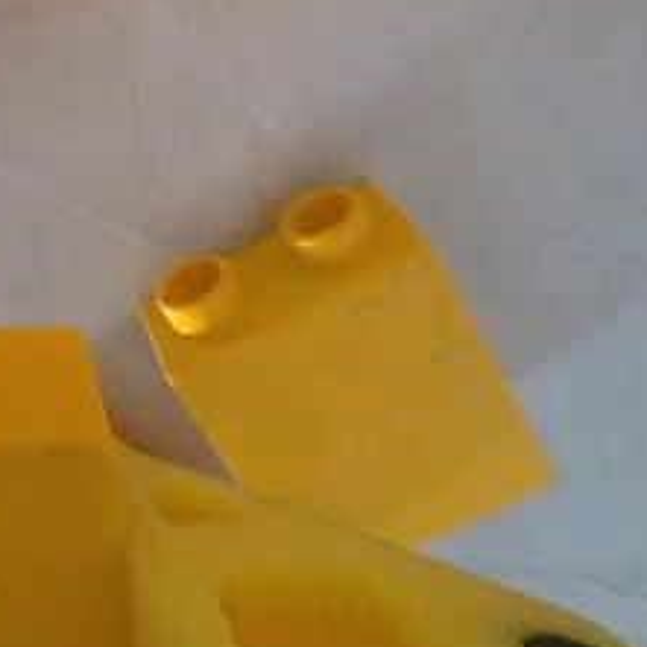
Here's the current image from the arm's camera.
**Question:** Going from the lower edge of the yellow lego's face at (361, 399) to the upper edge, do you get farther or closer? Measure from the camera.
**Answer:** closer

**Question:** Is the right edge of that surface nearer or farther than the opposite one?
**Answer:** farther

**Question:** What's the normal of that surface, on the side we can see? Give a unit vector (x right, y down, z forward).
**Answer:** x=0.34, y=0.51, z=-0.79

